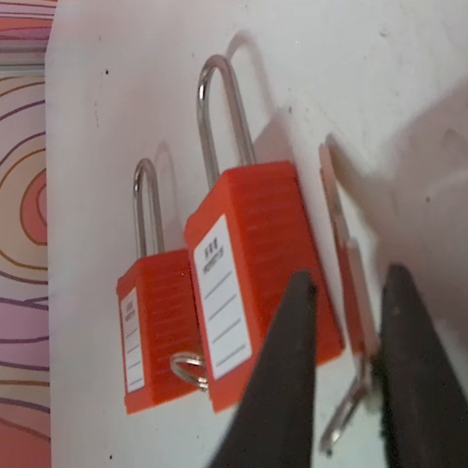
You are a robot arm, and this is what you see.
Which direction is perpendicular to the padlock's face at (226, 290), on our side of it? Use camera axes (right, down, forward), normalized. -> [-0.91, 0.13, -0.39]
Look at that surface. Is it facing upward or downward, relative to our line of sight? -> down
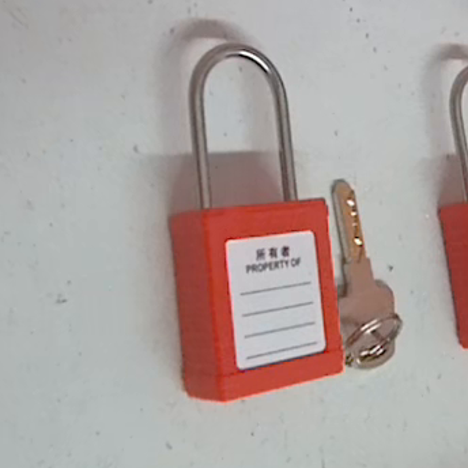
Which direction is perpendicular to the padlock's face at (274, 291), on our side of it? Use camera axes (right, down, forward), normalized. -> [0.50, -0.06, -0.87]
